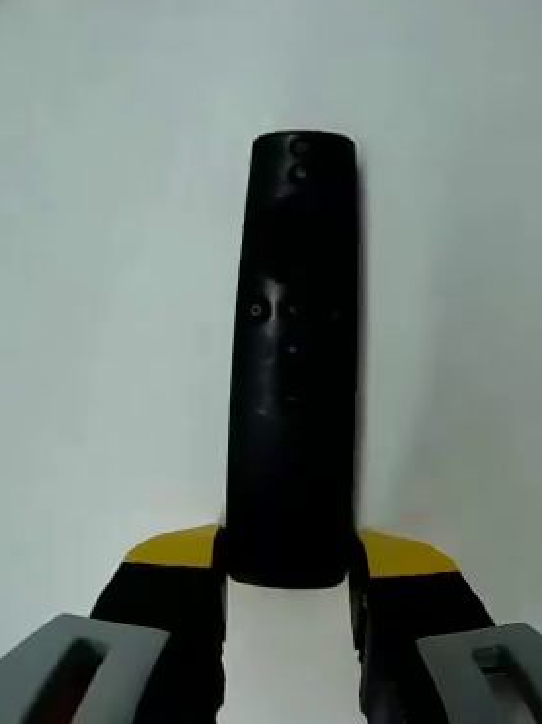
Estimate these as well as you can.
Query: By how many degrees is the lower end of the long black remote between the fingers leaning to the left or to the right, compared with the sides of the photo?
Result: 3 deg left
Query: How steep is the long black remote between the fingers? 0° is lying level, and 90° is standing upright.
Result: 1 deg
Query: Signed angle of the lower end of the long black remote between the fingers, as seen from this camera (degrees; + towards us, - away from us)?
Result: 7
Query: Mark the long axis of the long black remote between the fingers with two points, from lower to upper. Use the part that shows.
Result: column 284, row 587 and column 305, row 132
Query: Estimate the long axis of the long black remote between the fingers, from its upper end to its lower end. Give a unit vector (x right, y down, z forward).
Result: (-0.05, 0.99, -0.09)
